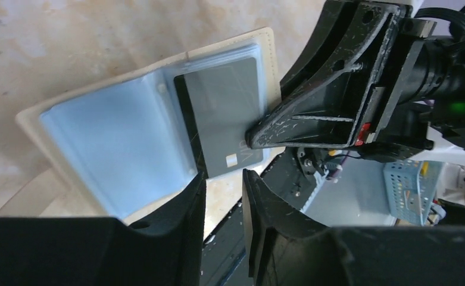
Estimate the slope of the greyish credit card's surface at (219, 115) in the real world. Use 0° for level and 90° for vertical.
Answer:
31°
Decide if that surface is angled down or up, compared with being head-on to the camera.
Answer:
Down
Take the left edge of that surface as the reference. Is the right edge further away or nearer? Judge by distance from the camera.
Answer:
Further away
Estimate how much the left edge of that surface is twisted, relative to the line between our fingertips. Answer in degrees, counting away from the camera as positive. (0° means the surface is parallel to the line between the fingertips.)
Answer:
-20
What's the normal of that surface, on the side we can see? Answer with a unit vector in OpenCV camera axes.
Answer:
x=0.35, y=0.48, z=-0.80
